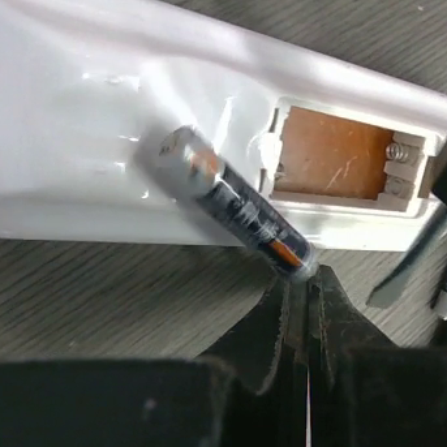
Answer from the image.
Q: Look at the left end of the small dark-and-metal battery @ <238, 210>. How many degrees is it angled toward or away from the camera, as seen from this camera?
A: toward by 30°
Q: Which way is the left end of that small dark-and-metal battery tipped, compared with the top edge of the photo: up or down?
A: up
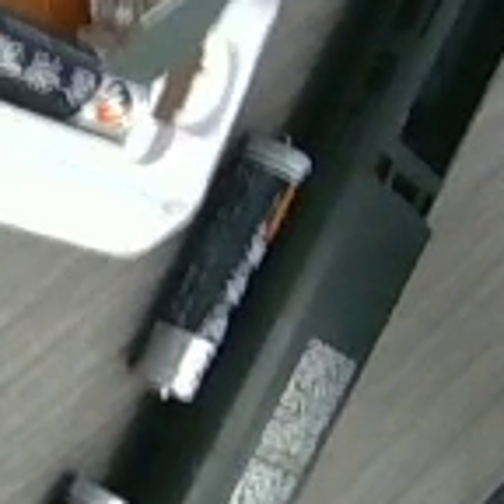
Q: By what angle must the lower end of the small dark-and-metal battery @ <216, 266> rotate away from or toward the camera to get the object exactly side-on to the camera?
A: turn it away from the camera by 3°
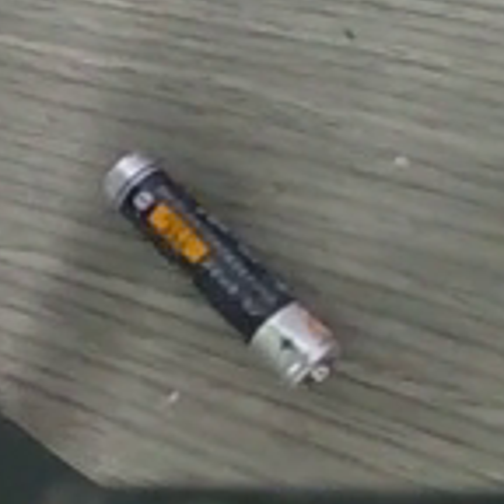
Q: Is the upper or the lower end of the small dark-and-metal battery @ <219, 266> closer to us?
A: lower
